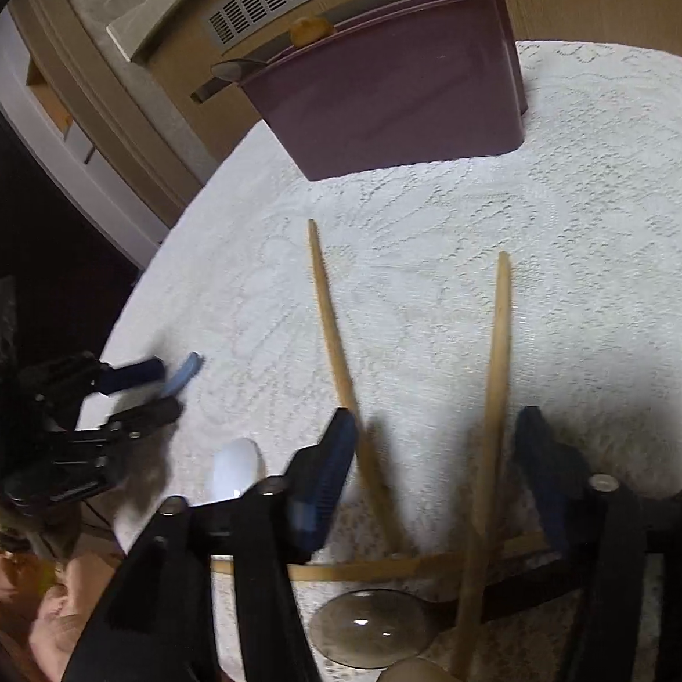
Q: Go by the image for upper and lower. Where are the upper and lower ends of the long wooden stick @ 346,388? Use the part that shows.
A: 308,219 and 399,552
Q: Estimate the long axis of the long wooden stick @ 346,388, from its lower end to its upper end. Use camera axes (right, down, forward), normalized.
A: [-0.20, -0.77, 0.61]
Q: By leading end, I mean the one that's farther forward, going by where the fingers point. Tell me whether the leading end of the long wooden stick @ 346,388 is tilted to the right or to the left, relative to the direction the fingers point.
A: Left
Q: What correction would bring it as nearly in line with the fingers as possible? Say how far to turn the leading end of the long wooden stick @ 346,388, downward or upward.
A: Turn it 37° down
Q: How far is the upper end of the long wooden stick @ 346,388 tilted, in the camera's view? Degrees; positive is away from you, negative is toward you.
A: 39
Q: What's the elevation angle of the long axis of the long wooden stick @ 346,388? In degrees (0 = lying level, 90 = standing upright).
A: 1°
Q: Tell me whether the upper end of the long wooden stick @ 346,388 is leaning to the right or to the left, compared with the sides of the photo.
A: Left
